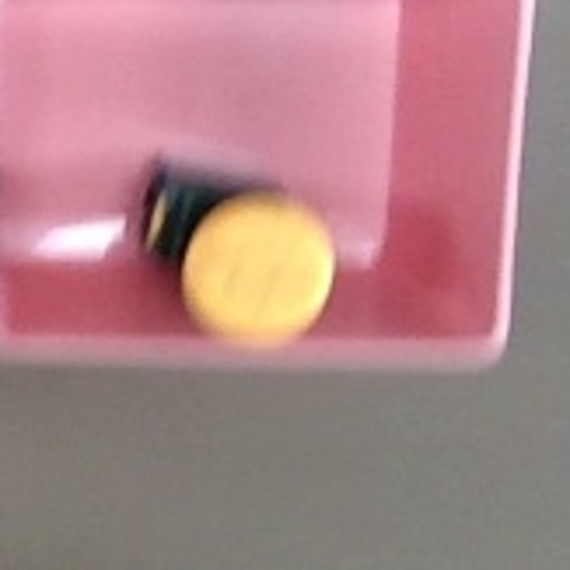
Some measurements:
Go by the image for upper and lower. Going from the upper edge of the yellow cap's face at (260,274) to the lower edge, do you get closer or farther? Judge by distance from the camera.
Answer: Farther
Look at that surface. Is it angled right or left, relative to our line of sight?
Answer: Right
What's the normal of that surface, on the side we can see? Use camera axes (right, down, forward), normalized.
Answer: (0.27, 0.15, -0.95)
